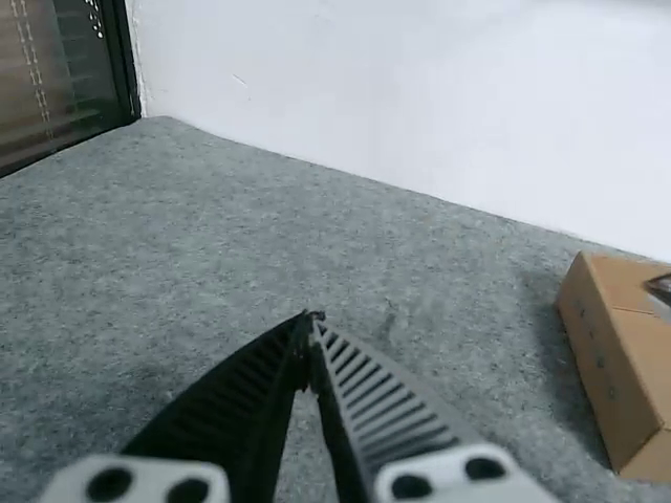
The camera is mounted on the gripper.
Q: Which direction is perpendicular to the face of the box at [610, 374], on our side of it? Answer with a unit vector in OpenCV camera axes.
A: (-0.98, -0.18, 0.05)
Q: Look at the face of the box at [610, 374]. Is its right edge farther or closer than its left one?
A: Closer
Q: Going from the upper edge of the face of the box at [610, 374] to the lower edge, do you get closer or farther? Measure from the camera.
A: Closer
